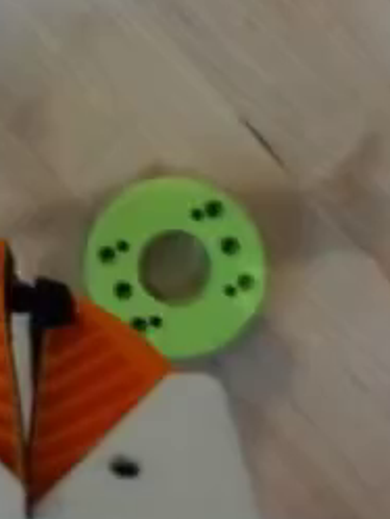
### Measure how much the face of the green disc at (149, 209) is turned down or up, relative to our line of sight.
1° down

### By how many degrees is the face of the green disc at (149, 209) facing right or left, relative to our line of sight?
5° right

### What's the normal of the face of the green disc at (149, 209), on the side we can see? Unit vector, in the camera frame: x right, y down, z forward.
(0.14, 0.09, -0.99)

